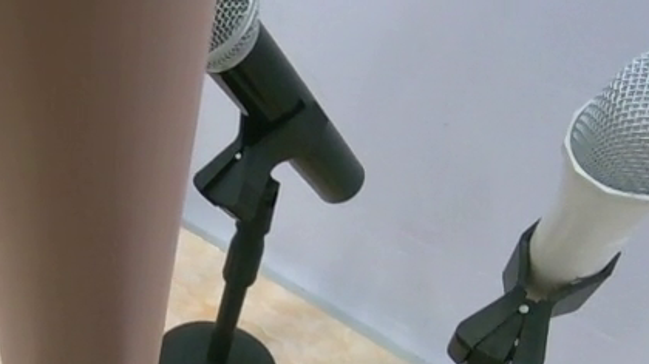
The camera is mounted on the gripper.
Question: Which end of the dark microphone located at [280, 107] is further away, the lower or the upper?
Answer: the lower end

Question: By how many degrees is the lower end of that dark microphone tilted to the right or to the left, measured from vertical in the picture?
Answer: to the right by 40°

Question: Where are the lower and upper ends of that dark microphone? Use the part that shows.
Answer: [353, 195] and [204, 15]

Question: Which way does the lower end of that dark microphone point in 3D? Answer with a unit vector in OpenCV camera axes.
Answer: x=0.35, y=0.40, z=0.84

